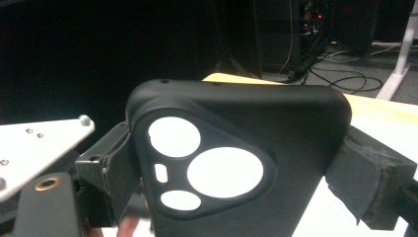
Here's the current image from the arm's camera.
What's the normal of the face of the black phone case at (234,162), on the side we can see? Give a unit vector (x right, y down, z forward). (0.01, 0.45, -0.89)
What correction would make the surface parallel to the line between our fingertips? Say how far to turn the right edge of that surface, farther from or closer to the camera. 0 degrees.
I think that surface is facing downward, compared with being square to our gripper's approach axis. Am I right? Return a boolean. True
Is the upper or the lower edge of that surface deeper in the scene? Lower.
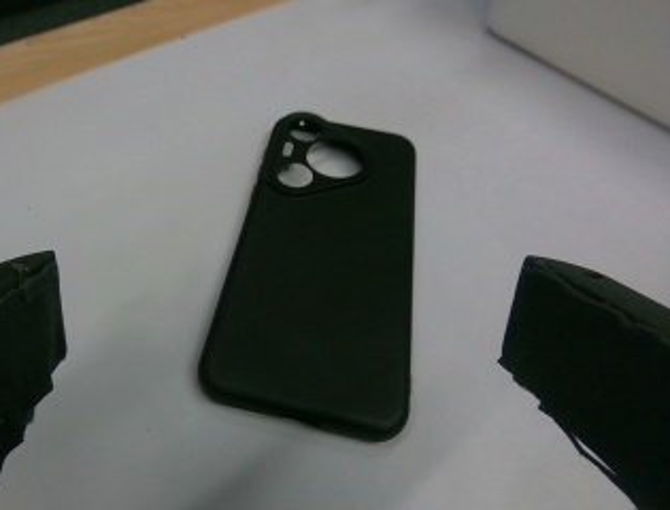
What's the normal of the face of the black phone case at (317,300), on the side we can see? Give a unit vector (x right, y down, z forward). (0.21, -0.58, -0.79)
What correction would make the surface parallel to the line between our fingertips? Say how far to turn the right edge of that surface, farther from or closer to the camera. Turn it 3 degrees closer to the camera.
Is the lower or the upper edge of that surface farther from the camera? Upper.
